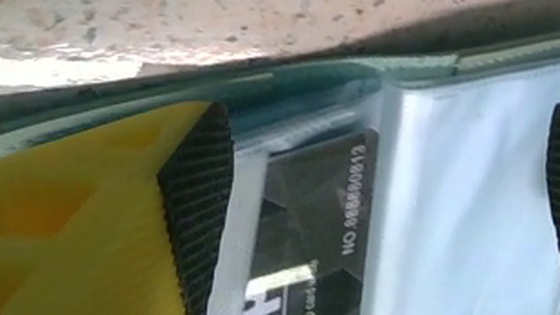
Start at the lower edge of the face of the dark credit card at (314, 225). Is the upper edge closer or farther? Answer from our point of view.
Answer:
Closer.
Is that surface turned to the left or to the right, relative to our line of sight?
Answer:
To the right.
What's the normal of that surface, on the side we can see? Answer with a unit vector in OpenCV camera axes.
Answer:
[0.47, 0.56, -0.68]
